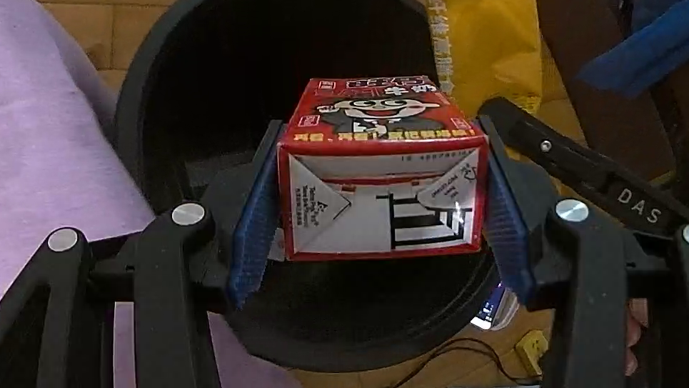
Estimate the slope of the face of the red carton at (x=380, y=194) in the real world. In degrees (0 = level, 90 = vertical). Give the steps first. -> Normal (right, down, forward): (-0.03, 0.39, -0.92)
Up: (0.39, -0.19, -0.90)
Result: 42°
